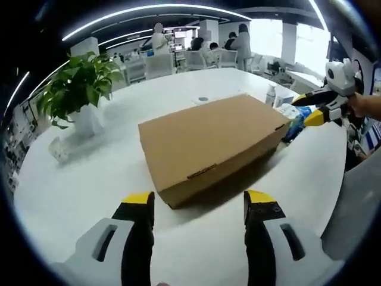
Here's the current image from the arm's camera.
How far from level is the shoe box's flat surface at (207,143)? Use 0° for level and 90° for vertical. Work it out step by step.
Normal (right, down, forward): x=-0.08, y=-0.72, z=-0.69
Up: x=-0.08, y=-0.72, z=-0.69
Result: 0°
